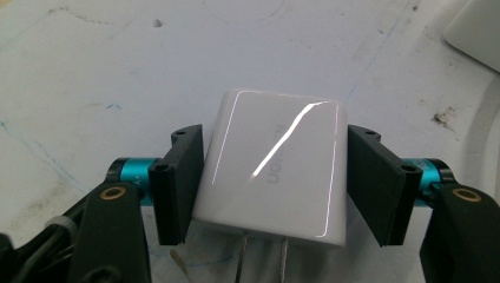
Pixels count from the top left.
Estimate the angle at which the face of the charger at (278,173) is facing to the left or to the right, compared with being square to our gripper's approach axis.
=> Left by 5 degrees.
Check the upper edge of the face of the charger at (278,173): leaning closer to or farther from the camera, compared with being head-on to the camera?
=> Farther.
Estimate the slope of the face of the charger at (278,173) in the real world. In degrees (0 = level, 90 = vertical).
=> 4 degrees.
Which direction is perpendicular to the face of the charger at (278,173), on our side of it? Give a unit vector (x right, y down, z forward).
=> x=-0.06, y=-0.40, z=-0.92
